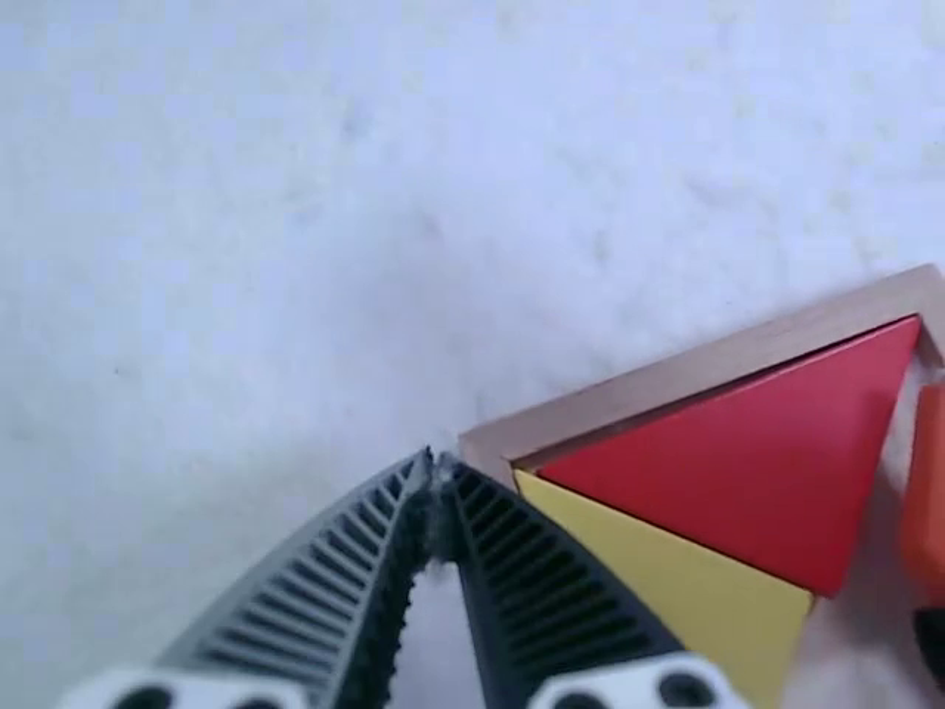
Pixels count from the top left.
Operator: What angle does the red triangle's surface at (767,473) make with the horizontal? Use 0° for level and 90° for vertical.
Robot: 3°
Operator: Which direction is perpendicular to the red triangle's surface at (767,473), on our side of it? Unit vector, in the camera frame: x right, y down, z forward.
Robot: [-0.02, -0.21, -0.98]
